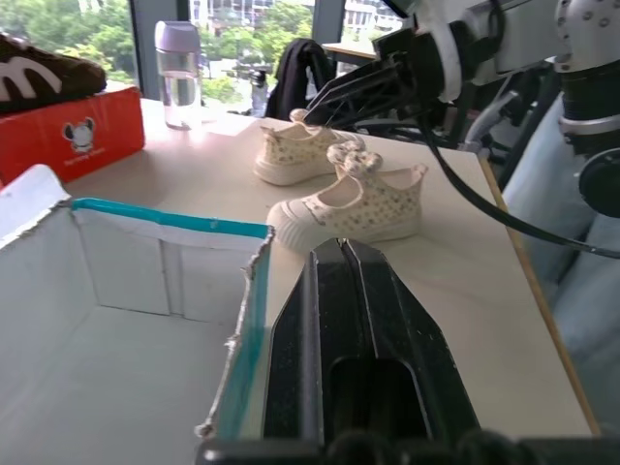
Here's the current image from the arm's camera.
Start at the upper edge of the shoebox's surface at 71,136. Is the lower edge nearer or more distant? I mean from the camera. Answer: More distant.
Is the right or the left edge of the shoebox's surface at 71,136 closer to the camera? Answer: The left edge.
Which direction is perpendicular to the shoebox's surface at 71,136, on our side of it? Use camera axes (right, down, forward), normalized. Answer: (0.92, 0.27, -0.29)
